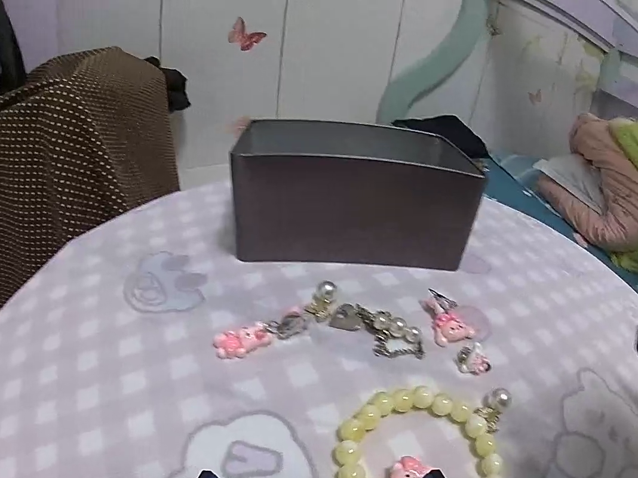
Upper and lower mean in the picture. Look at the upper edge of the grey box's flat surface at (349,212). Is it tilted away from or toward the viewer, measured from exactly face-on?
Toward the viewer.
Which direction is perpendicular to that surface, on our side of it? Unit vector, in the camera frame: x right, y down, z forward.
x=0.04, y=0.51, z=-0.86
